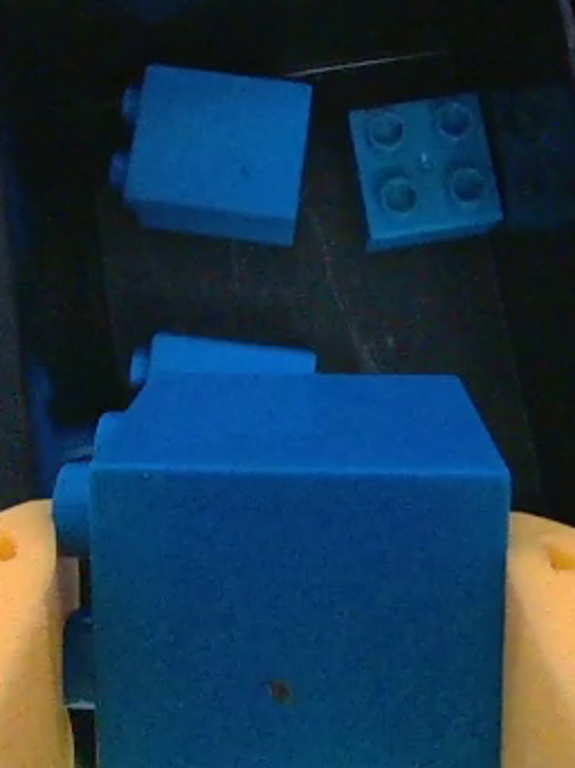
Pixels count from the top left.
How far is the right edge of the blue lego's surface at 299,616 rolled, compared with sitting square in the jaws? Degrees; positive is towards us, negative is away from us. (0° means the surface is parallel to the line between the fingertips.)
-1
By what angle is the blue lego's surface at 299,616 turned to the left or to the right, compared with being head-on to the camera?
2° right
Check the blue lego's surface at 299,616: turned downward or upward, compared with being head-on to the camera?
down
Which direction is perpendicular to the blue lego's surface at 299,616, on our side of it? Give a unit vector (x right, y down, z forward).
(0.01, 0.29, -0.96)
